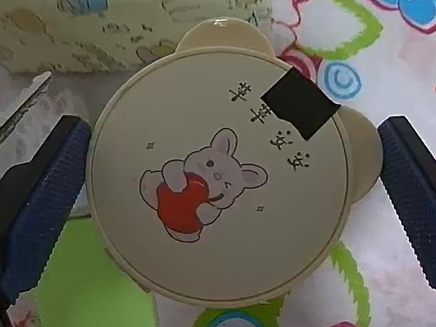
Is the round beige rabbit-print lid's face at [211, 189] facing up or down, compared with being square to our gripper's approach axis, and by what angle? 35 degrees up
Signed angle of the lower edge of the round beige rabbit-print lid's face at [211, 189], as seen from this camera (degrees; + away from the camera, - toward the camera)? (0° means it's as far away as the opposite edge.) 4
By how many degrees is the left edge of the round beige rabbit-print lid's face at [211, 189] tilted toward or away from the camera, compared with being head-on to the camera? 7 degrees away from the camera
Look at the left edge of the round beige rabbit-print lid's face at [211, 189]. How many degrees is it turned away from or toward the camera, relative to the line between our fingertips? 4 degrees away from the camera
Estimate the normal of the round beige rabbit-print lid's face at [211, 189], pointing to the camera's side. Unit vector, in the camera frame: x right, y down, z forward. x=-0.10, y=0.01, z=-0.99
